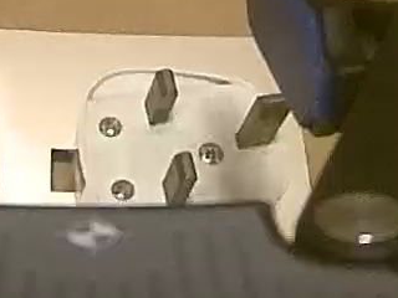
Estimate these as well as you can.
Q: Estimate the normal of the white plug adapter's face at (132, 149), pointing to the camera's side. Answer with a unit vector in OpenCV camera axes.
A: (0.07, -0.34, -0.94)
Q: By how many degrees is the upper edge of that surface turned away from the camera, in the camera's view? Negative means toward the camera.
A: 20
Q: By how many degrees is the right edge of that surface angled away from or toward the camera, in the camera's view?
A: 0 degrees
